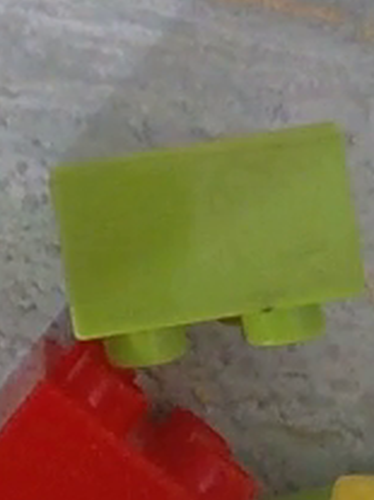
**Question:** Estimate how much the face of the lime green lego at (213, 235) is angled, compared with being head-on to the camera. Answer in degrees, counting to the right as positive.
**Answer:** 8

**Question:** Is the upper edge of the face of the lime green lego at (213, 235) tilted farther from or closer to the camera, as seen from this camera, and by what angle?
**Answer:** 2 degrees closer

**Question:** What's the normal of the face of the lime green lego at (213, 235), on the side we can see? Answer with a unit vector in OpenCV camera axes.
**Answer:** x=0.11, y=0.05, z=-0.99

